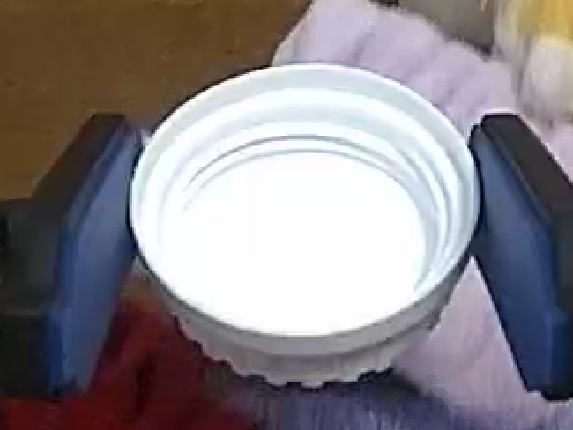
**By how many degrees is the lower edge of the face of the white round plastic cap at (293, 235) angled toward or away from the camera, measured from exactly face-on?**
29° toward

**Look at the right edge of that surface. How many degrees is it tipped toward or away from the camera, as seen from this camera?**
0°

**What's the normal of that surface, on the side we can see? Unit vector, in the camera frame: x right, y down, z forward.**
(0.00, -0.50, -0.87)

